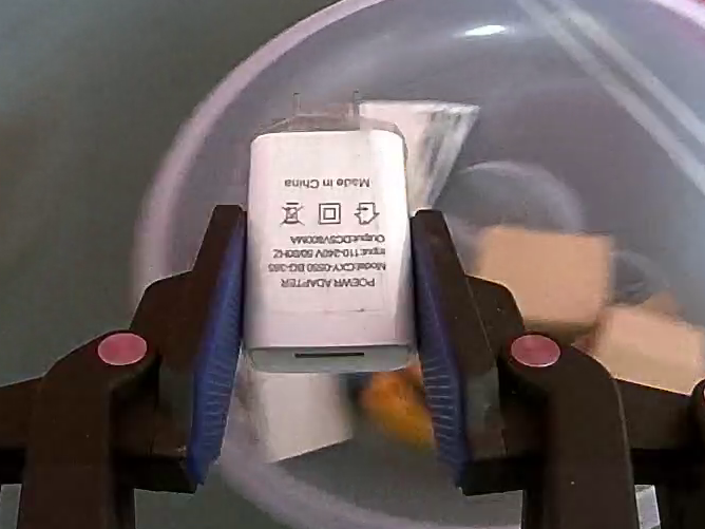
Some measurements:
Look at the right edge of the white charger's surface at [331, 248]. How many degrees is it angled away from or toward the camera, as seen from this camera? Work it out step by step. Normal (right, down, forward): x=0.00, y=-0.26, z=-0.97
Result: Toward by 1°.
